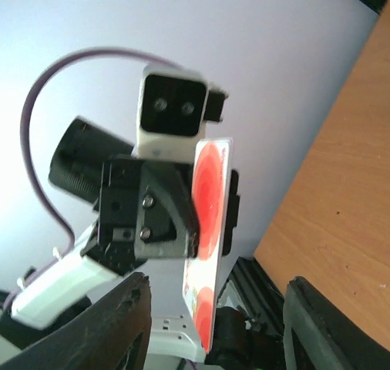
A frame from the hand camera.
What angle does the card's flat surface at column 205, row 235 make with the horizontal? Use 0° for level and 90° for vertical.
19 degrees.
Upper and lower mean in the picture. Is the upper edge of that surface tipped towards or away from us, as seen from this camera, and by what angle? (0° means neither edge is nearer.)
3 degrees away from us.
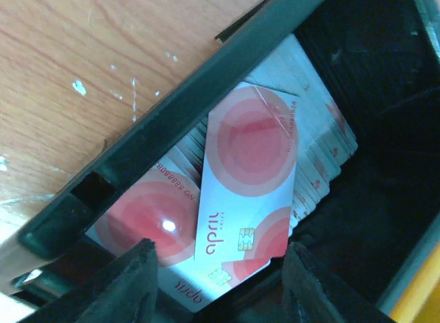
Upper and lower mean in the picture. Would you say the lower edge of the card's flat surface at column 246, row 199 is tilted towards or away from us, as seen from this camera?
Away from us.
